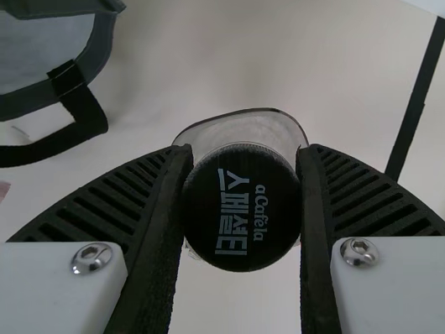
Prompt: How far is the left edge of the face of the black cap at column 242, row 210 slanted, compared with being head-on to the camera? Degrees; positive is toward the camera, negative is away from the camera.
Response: -3

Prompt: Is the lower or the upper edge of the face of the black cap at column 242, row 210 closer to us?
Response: upper

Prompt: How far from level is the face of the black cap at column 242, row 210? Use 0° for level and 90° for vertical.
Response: 13°

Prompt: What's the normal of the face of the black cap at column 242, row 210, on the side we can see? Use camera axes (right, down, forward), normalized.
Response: x=-0.11, y=0.21, z=-0.97

